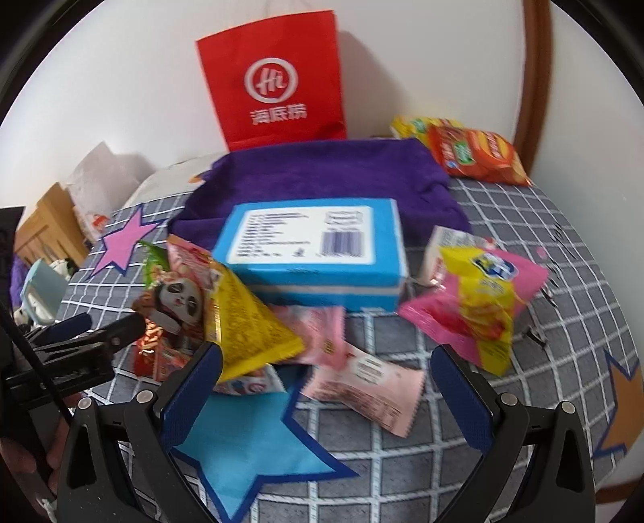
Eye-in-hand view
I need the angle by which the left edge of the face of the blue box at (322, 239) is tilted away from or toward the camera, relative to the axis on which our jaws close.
Away by 6°
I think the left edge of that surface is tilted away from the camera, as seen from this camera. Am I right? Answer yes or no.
Yes
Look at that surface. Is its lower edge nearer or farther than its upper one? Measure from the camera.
Nearer
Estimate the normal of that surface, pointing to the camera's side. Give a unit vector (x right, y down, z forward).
x=-0.11, y=-0.61, z=-0.79
